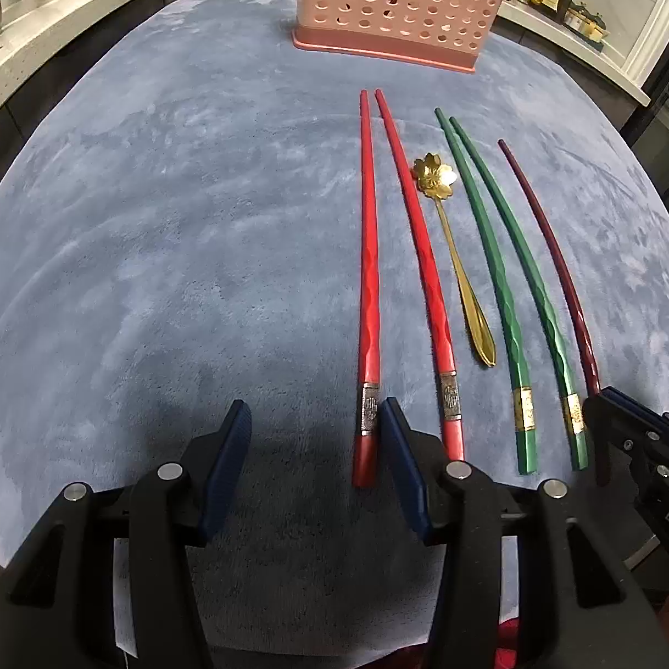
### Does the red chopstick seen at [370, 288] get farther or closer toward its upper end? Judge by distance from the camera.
Farther

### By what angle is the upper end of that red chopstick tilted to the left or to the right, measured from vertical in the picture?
0 degrees

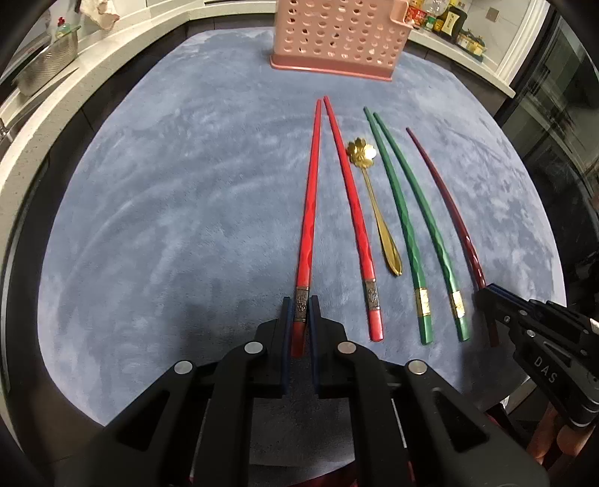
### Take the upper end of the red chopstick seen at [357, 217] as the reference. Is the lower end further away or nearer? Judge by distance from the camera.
Nearer

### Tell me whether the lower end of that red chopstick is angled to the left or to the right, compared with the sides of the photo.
To the right

